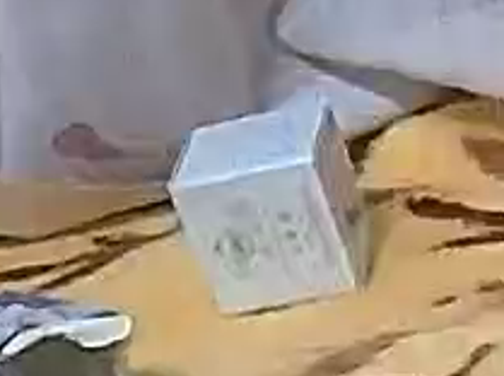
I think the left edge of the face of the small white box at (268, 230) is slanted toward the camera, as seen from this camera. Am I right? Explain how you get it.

Normal (right, down, forward): (-0.16, 0.38, -0.91)
Result: no

